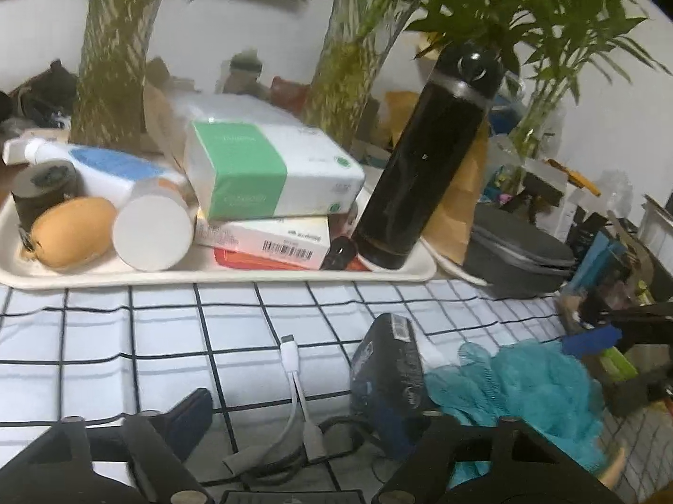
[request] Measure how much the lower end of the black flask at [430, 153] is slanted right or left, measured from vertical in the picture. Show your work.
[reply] Ends: lower [371, 262]; upper [483, 45]
Result: 27 degrees left.
